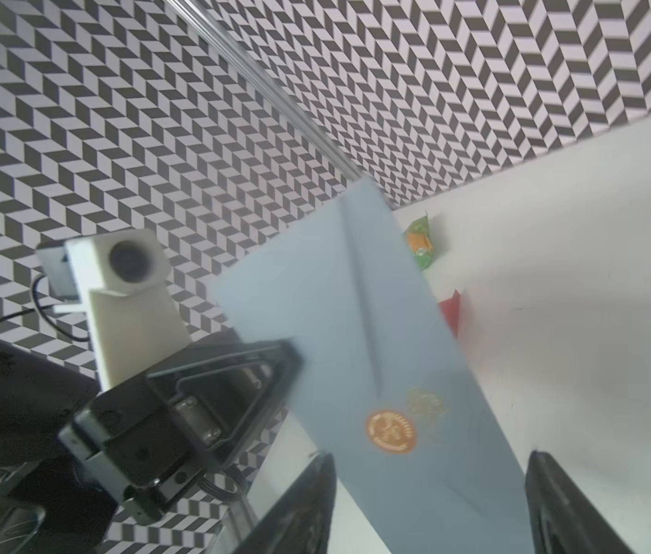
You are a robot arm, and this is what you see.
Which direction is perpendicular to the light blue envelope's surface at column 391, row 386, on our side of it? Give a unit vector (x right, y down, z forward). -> x=-0.49, y=0.29, z=-0.83
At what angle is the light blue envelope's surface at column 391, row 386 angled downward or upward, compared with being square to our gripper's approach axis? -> 7 degrees up
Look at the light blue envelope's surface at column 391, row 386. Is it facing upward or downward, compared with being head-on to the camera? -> down
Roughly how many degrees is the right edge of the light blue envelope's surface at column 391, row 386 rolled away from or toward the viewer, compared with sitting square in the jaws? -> 14 degrees toward
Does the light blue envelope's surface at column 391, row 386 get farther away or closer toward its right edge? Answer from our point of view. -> closer
